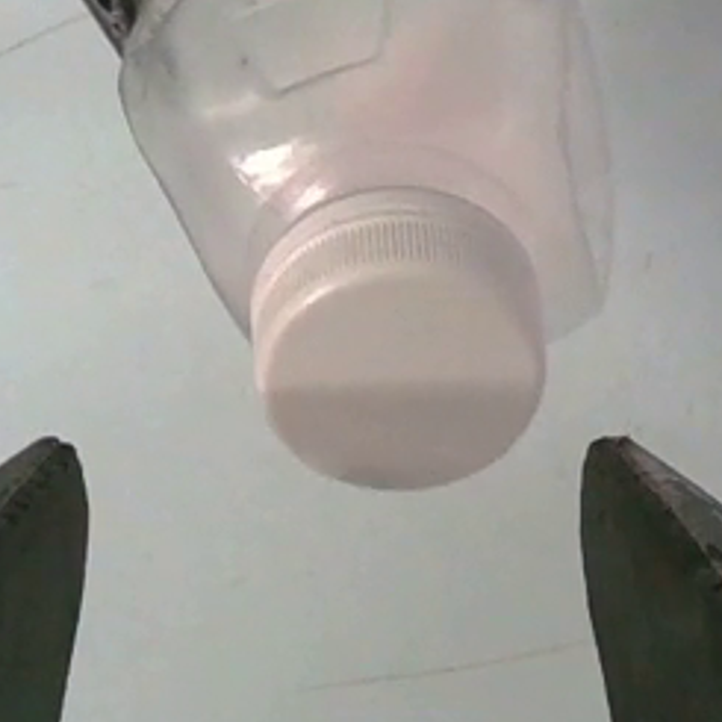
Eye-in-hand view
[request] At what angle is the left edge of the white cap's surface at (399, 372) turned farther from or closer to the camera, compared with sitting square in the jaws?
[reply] 0°
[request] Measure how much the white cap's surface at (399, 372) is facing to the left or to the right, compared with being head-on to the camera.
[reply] 2° right
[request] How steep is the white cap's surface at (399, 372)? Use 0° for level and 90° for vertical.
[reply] 48°
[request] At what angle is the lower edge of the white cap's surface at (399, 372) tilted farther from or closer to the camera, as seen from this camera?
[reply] 32° farther
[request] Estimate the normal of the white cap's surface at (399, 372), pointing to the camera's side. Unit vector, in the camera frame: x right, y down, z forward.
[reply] (0.01, 0.52, -0.85)
